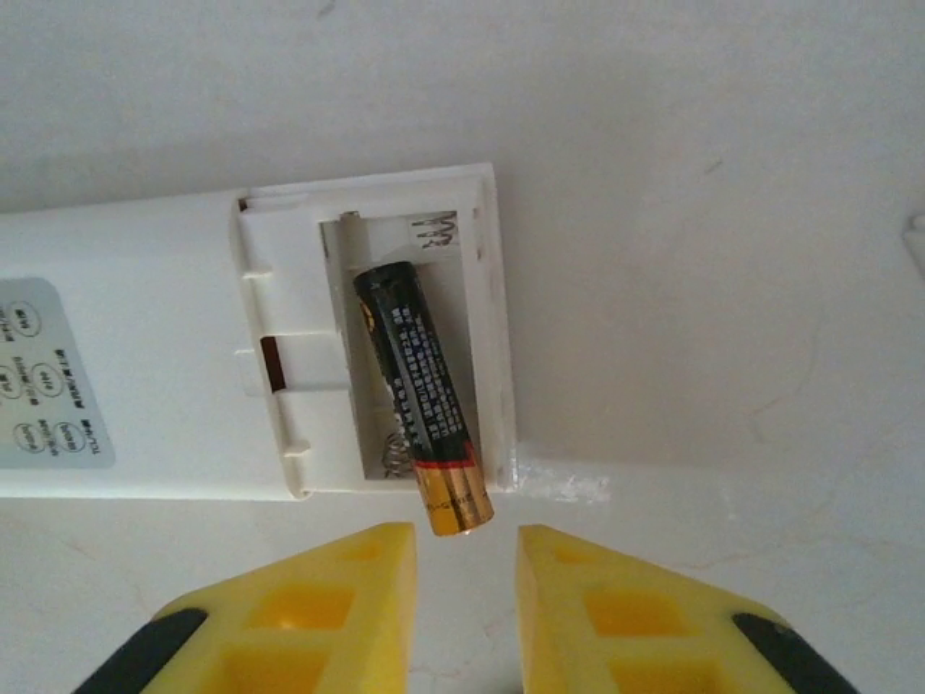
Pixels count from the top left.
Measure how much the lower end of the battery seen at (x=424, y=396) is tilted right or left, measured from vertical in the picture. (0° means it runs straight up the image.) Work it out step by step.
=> Ends: lower (x=466, y=532); upper (x=382, y=264)
Result: 17° right.
